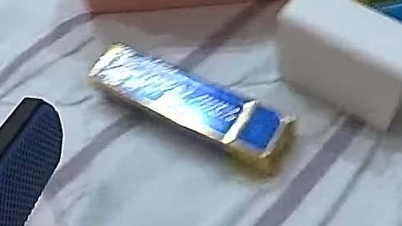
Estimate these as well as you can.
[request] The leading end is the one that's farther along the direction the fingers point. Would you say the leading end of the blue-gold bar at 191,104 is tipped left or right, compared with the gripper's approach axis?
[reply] Left
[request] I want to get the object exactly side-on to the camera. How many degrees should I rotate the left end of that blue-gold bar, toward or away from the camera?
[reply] Turn it toward the camera by 27°
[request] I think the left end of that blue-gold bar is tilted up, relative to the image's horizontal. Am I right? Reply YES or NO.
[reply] YES
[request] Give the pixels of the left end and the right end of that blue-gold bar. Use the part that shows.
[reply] 97,56 and 287,147
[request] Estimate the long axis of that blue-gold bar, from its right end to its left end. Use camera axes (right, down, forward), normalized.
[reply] (-0.82, -0.39, 0.42)
